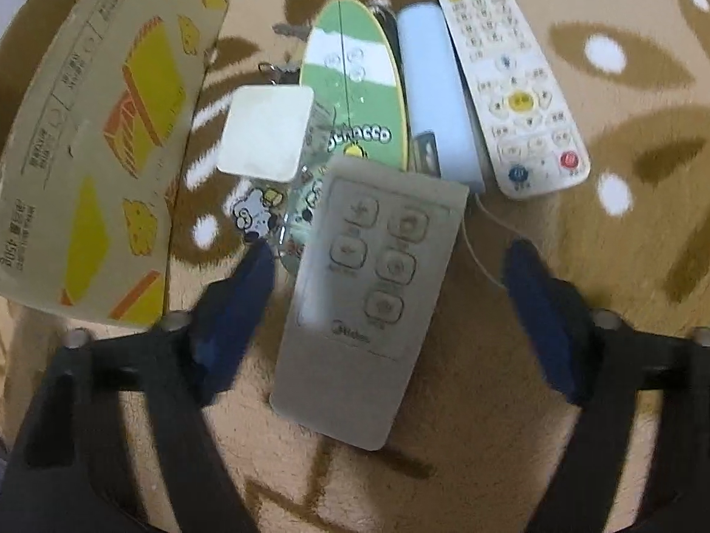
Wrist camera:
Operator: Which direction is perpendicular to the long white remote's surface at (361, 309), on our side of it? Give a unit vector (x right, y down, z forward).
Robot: (-0.27, 0.15, -0.95)
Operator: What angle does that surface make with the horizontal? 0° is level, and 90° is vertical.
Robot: 20°.
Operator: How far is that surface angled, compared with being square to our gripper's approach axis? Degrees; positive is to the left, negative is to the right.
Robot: 11
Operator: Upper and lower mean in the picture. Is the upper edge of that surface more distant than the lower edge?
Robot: No.
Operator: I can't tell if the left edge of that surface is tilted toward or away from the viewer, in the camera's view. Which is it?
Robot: Away.
